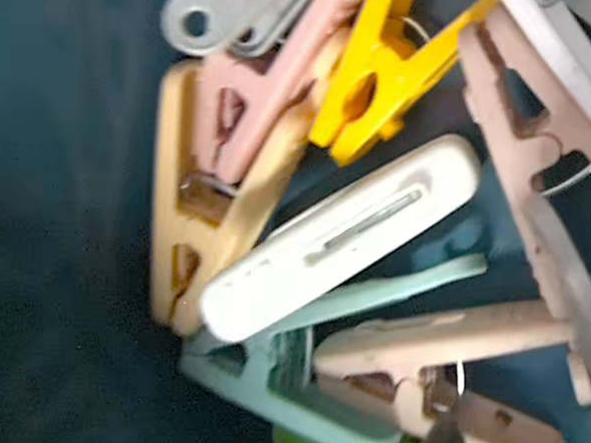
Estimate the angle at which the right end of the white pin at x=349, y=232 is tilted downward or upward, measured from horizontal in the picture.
32° up
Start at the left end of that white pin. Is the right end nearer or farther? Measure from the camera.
Nearer
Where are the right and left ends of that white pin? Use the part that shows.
x=474, y=153 and x=205, y=323
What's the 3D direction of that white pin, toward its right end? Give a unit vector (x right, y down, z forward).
(0.81, -0.47, -0.34)
